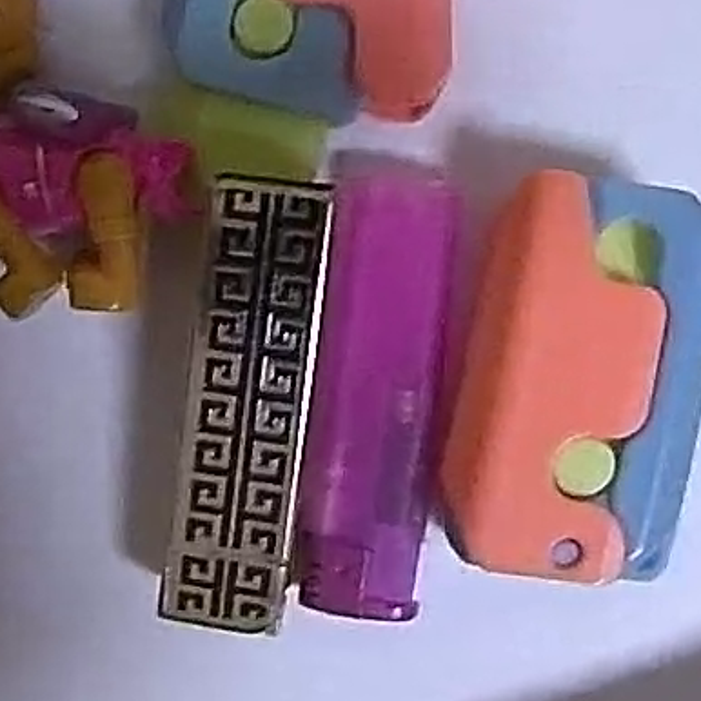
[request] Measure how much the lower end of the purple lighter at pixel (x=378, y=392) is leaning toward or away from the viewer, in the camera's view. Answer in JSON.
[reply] {"direction": "away", "degrees": 3}
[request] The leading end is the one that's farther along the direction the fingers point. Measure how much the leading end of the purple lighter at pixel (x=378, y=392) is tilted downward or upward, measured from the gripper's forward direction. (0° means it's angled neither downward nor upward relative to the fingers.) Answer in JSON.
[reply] {"direction": "up", "degrees": 48}
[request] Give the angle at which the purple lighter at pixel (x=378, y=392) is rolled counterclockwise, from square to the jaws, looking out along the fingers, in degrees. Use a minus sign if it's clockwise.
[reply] -11
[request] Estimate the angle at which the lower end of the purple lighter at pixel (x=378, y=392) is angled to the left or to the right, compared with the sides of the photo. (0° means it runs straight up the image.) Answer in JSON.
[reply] {"direction": "left", "degrees": 8}
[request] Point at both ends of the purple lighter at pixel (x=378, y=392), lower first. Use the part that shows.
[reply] (x=344, y=617) and (x=408, y=164)
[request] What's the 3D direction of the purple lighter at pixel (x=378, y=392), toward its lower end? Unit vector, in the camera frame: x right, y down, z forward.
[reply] [-0.13, 0.99, 0.02]
